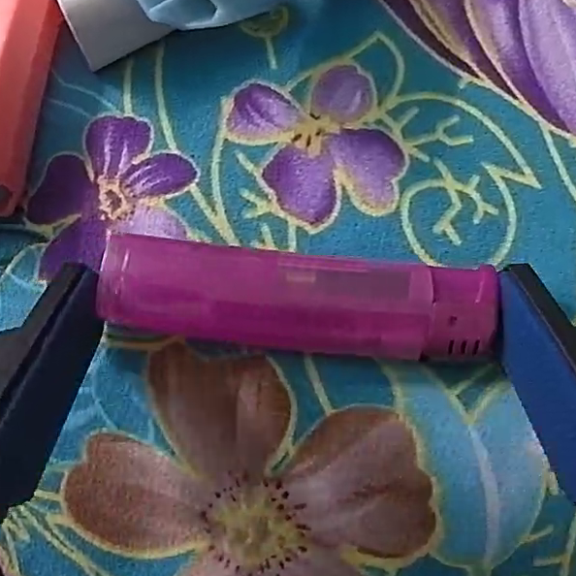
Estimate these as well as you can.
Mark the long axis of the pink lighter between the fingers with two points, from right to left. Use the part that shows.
(497, 322) and (98, 272)
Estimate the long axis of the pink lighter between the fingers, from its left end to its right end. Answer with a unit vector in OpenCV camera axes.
[0.99, 0.13, -0.03]
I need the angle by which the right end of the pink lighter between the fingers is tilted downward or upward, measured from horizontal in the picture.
7° down
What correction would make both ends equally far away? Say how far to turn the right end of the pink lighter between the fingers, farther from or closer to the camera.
turn it 1° farther from the camera
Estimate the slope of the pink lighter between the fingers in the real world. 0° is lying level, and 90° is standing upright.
5°
